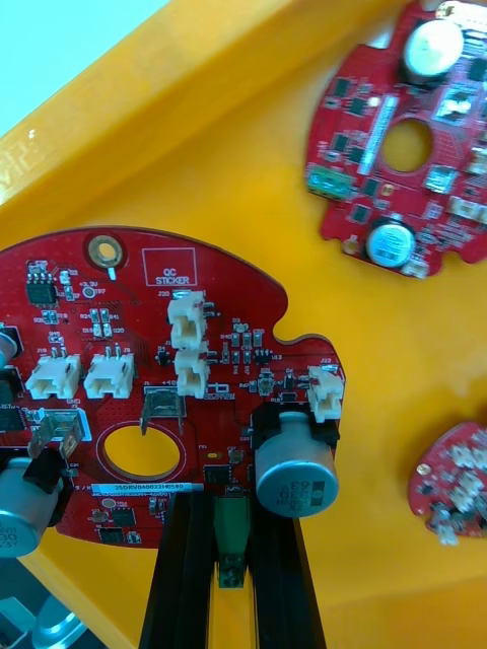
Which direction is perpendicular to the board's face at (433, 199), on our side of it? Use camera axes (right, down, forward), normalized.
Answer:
x=-0.25, y=0.35, z=-0.90
